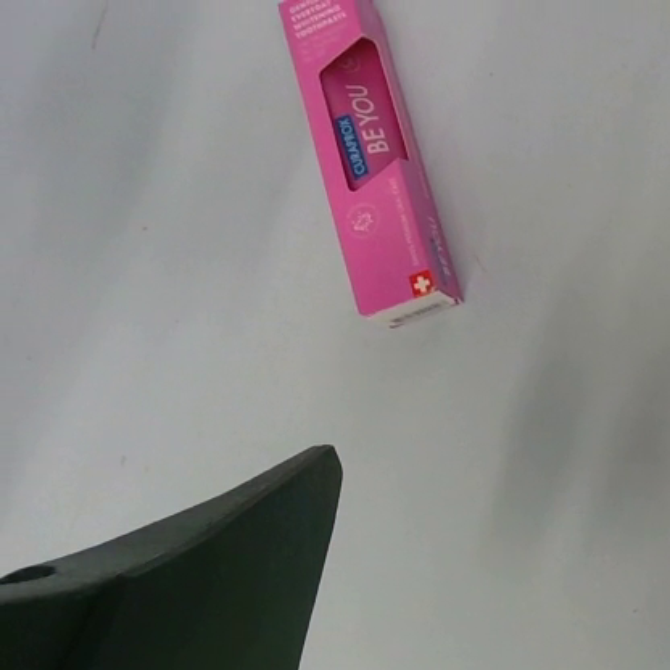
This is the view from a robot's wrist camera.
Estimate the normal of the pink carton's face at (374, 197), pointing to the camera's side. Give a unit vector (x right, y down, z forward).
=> x=-0.50, y=-0.14, z=-0.85
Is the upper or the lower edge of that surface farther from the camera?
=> upper
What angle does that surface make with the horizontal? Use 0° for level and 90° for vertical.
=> 2 degrees
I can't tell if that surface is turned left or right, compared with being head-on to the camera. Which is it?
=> left
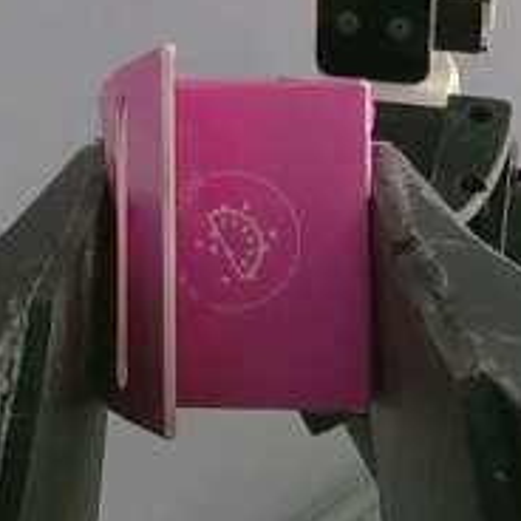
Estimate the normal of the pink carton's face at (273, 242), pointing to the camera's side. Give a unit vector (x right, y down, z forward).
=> x=0.08, y=0.00, z=-1.00
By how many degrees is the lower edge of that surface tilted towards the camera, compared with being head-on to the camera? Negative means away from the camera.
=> 1
